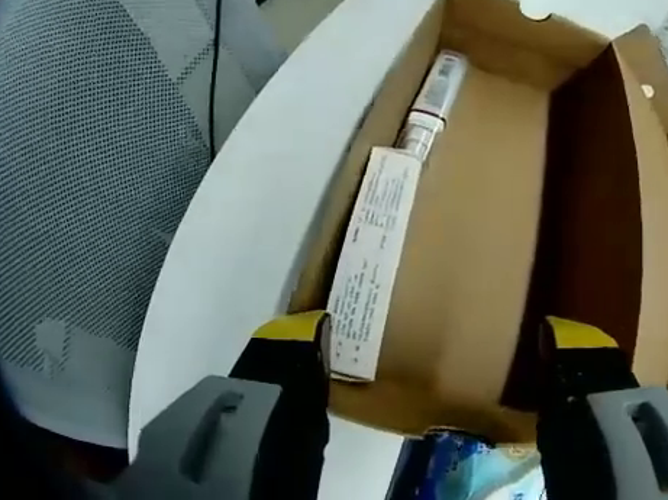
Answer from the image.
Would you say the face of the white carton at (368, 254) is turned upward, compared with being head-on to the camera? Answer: Yes.
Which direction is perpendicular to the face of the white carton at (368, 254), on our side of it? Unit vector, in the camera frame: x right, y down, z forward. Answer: [-0.16, -0.23, -0.96]
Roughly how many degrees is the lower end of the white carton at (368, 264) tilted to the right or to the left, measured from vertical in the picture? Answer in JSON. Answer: {"direction": "left", "degrees": 12}
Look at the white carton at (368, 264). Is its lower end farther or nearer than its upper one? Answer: Nearer.
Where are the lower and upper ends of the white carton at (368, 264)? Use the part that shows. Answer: (345, 379) and (395, 149)
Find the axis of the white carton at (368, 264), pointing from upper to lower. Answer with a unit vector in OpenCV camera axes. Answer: [-0.26, 0.95, -0.19]
